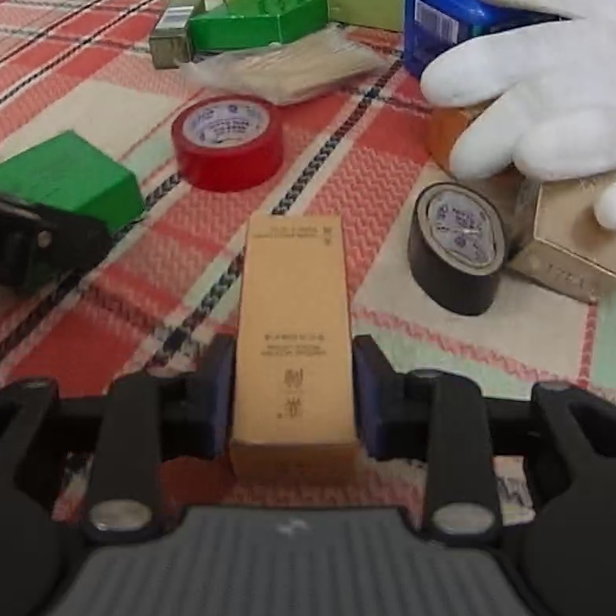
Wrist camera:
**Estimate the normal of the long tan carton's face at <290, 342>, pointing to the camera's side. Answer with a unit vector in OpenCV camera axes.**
(-0.01, -0.63, -0.78)

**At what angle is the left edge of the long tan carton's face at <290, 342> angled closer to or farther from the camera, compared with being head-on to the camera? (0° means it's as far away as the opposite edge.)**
farther by 2 degrees

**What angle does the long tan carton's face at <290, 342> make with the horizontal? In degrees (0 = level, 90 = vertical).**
1 degree

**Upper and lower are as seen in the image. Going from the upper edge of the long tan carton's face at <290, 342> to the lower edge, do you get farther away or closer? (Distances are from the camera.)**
closer

